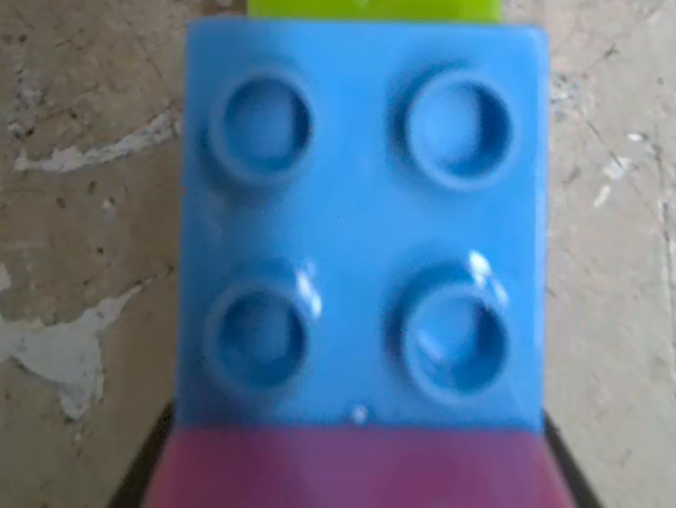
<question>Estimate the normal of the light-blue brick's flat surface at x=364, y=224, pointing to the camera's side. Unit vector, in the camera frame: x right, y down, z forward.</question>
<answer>(-0.05, 0.23, -0.97)</answer>
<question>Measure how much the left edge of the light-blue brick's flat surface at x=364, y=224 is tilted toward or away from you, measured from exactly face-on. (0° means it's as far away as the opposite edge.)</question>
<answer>1 deg away</answer>
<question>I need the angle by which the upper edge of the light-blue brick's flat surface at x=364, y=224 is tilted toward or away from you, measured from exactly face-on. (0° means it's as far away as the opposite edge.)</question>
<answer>11 deg toward</answer>
